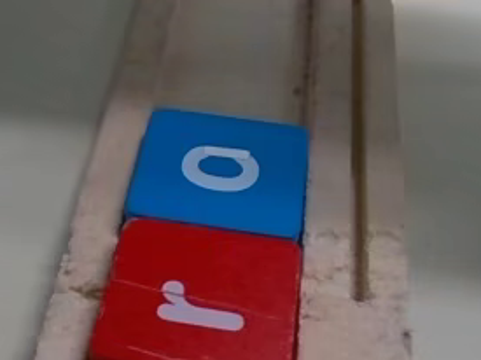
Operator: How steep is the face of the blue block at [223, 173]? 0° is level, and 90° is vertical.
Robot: 0°
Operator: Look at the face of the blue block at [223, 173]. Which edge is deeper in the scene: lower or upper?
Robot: upper
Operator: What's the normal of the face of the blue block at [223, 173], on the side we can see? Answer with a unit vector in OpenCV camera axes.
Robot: [0.15, -0.76, -0.63]
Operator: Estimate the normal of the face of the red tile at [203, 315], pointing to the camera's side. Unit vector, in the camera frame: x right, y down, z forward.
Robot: [0.17, -0.76, -0.63]
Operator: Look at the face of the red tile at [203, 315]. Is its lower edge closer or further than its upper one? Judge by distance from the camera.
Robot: closer
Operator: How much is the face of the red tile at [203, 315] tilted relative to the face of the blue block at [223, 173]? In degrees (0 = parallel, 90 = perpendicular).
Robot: 1°
